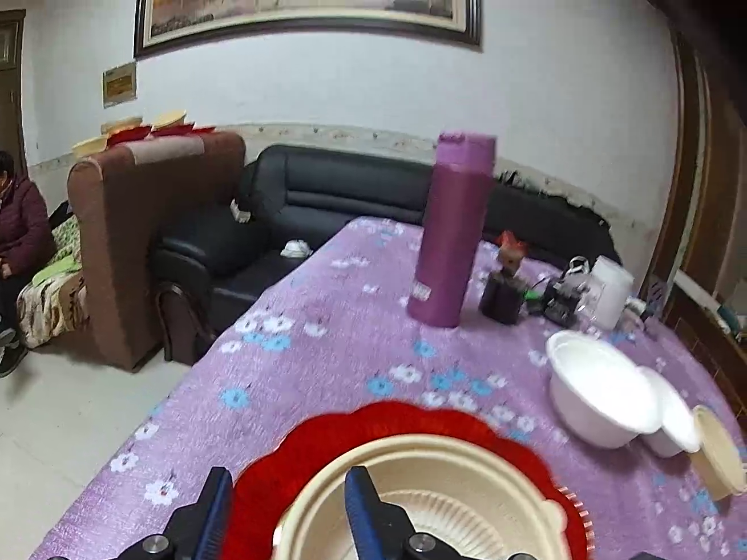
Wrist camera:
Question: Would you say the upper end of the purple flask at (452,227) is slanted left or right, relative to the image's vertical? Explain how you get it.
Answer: Ends: upper (467,129); lower (429,325)
Result: right

